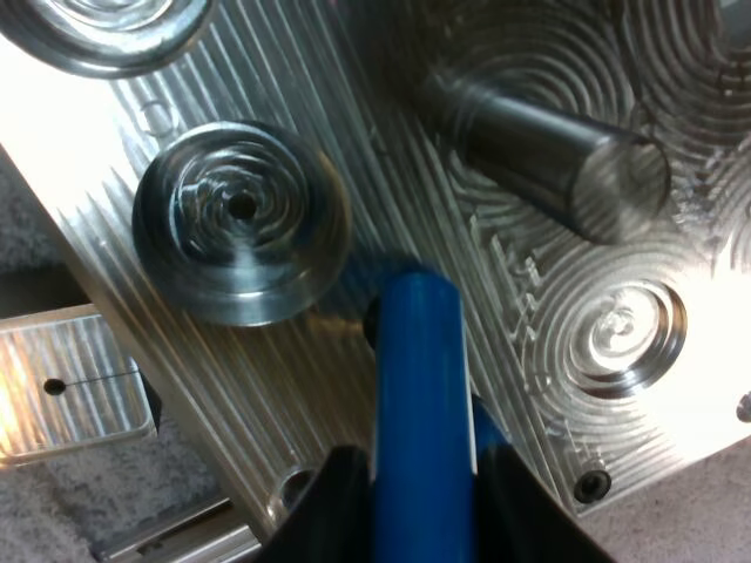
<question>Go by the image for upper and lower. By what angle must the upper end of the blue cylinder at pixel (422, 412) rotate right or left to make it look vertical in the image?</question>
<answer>Turn it 2° right</answer>
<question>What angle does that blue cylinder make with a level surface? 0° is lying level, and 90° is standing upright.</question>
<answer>71°</answer>
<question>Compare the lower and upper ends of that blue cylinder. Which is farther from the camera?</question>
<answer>Upper</answer>
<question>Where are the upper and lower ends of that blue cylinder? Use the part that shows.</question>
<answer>(417, 272) and (426, 562)</answer>
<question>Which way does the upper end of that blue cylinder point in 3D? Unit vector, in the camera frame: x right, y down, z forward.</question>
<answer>x=0.03, y=-0.58, z=0.81</answer>
